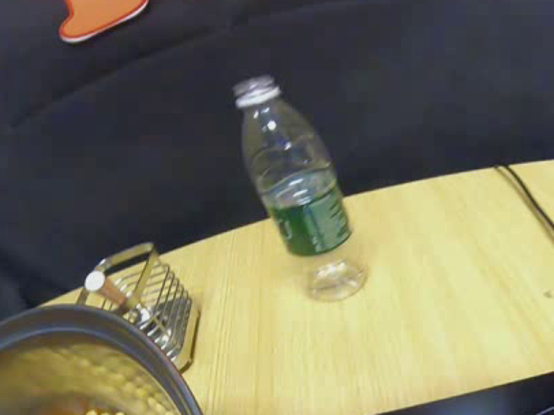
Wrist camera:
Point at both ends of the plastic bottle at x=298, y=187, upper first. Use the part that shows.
x=254, y=78 and x=340, y=299
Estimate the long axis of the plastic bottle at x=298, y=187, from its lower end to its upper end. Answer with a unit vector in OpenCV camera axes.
[-0.33, -0.89, -0.30]
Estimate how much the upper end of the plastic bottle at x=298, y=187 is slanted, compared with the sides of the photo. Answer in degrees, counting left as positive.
21
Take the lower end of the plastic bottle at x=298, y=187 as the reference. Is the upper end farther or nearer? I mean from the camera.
nearer
